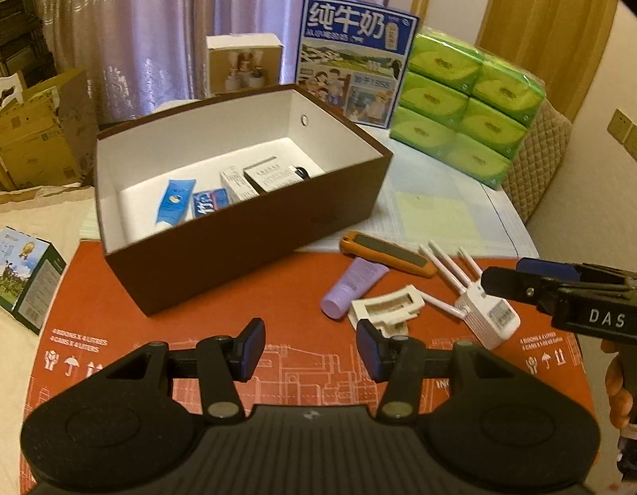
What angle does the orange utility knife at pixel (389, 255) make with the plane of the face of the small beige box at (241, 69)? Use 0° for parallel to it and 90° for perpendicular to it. 33°
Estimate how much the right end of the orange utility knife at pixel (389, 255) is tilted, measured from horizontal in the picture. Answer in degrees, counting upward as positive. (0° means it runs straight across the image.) -19
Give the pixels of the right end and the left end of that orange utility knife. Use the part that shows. (436, 271) and (341, 239)
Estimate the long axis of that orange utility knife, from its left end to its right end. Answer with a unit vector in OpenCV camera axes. [0.95, 0.31, 0.01]
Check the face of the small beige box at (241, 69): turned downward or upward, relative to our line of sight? down
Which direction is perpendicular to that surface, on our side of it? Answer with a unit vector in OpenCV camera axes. [0.33, 0.77, -0.55]
